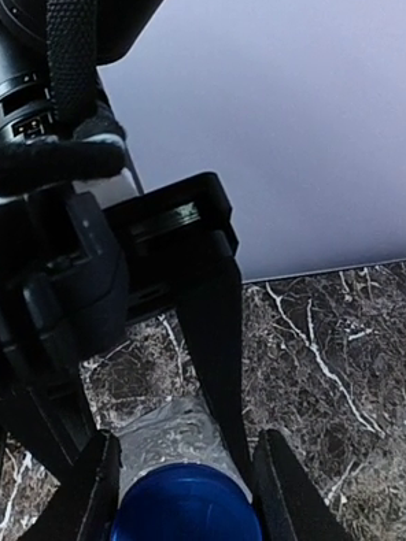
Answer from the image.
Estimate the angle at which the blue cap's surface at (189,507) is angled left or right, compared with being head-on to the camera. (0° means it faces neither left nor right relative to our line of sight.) 0 deg
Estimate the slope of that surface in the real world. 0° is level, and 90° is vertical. 21 deg
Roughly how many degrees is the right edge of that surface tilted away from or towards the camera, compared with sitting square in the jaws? 0 deg
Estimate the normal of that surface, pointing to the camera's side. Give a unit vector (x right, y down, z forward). x=0.01, y=-0.48, z=-0.88
